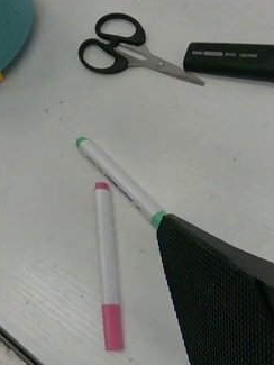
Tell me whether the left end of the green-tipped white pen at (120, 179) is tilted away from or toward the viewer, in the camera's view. away
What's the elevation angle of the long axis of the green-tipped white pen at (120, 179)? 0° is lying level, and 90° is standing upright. 1°
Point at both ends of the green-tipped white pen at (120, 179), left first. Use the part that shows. (78, 139) and (163, 221)
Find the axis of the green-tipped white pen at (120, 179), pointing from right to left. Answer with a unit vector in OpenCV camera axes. (-0.66, -0.64, 0.39)
